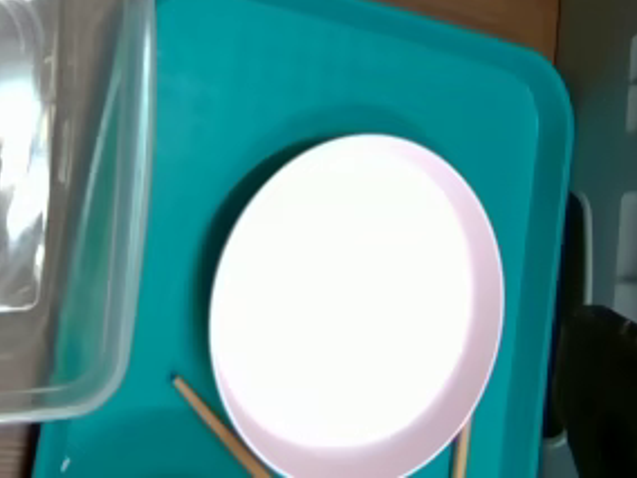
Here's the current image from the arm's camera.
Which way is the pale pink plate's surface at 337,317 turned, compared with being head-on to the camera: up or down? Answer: down
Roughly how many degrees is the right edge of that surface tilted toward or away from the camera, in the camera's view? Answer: 32 degrees away
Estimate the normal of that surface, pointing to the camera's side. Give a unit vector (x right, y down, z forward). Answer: (0.50, 0.14, -0.85)
